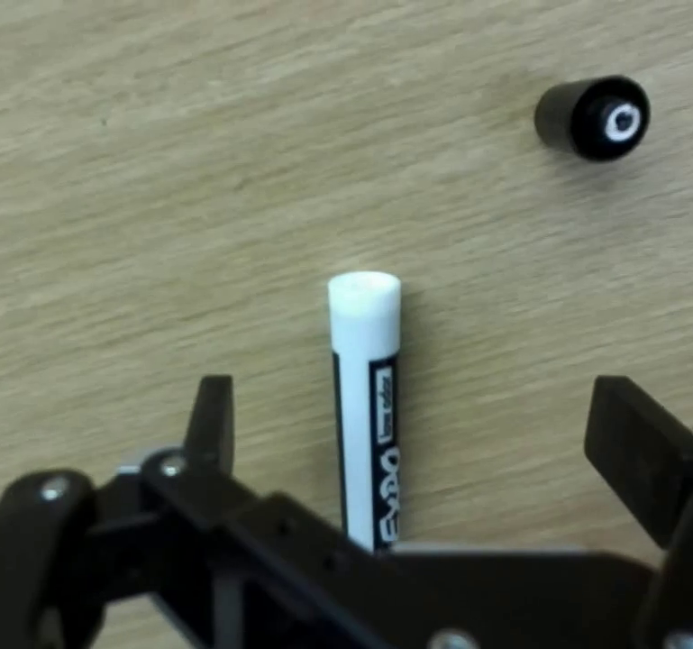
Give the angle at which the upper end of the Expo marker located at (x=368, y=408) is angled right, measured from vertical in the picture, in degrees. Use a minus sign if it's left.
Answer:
-1
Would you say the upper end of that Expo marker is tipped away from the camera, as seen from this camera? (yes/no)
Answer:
no
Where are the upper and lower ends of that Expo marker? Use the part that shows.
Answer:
(x=366, y=271) and (x=369, y=552)
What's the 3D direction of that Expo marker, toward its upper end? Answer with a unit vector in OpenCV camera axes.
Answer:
x=-0.02, y=-0.94, z=-0.33
